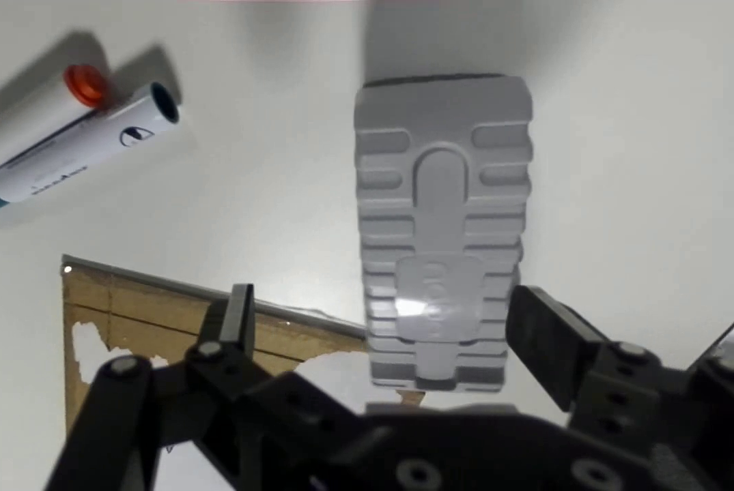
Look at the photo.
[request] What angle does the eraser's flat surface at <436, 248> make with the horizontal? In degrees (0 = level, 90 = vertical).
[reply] 6°
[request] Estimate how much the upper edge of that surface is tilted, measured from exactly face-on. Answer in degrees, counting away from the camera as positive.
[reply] -27
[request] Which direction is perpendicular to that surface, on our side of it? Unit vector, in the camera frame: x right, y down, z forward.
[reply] x=-0.02, y=0.45, z=-0.89
